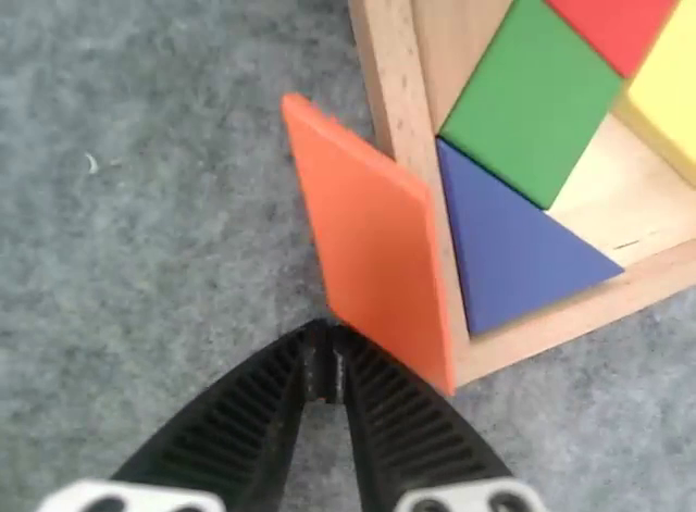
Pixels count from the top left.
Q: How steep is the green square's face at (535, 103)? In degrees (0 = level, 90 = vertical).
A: 2 degrees
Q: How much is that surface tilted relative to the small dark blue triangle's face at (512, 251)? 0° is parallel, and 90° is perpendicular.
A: 1 degree
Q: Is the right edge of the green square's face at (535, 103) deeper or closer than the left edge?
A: deeper
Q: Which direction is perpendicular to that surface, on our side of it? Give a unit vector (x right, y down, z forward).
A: (0.34, 0.24, -0.91)
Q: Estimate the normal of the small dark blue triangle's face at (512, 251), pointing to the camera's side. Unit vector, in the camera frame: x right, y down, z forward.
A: (0.36, 0.25, -0.90)
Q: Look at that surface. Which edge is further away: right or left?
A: the right edge
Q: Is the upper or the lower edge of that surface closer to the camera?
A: the upper edge
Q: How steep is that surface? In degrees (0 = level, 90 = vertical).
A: 0 degrees
